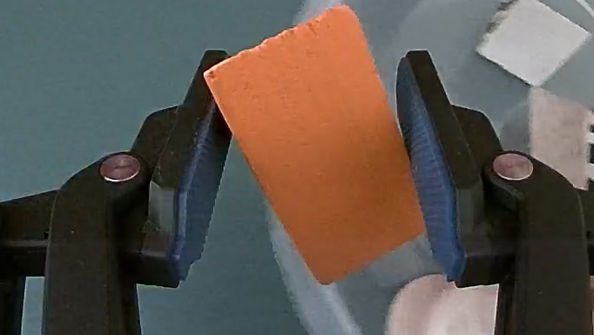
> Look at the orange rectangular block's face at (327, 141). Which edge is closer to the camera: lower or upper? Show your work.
Normal (right, down, forward): x=0.17, y=0.40, z=-0.90
Result: Upper
